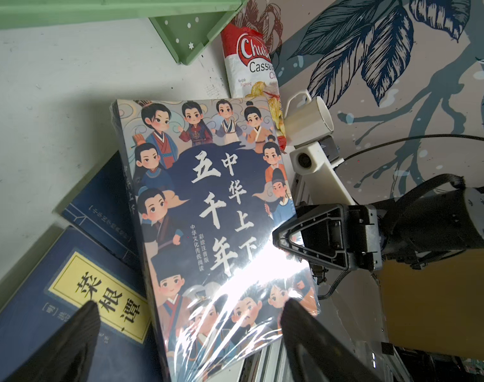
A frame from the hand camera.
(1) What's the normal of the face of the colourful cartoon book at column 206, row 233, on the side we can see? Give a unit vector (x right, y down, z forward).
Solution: x=0.59, y=-0.16, z=-0.79
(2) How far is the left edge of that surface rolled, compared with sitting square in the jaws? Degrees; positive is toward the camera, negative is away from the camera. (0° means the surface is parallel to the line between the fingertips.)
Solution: 22
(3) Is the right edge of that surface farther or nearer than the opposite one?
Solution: Farther
